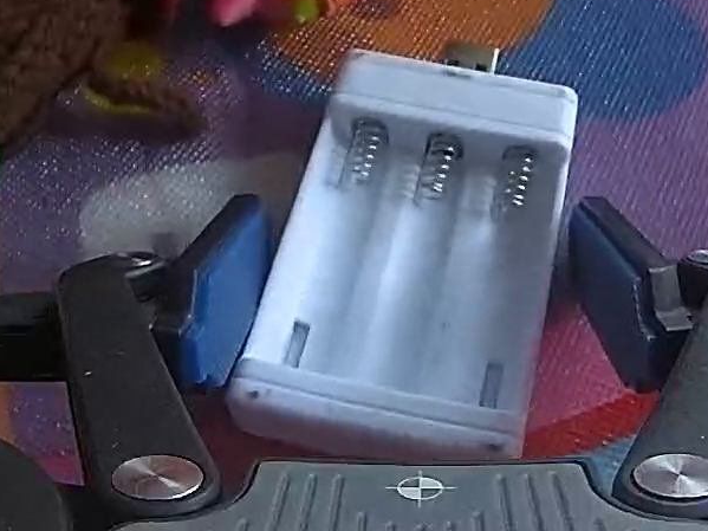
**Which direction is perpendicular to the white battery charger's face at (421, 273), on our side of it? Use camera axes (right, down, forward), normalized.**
[-0.09, -0.44, -0.89]

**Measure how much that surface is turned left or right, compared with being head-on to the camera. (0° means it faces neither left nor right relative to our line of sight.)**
2 degrees left

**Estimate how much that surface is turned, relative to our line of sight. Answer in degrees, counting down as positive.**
-25

